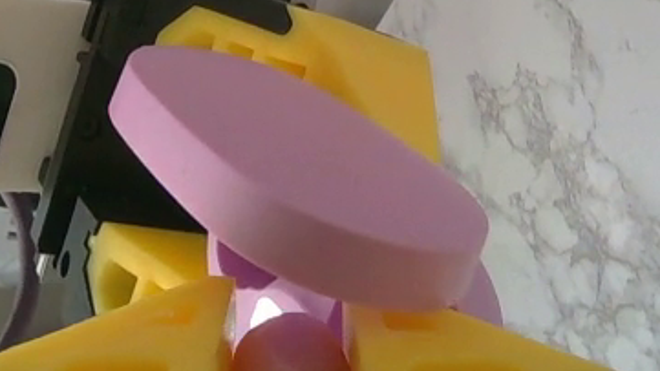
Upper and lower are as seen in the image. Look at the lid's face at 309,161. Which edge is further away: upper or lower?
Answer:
Upper.
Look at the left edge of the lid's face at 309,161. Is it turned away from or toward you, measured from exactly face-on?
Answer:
Toward.
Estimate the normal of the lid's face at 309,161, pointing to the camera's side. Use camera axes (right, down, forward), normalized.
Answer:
x=0.34, y=-0.84, z=-0.42
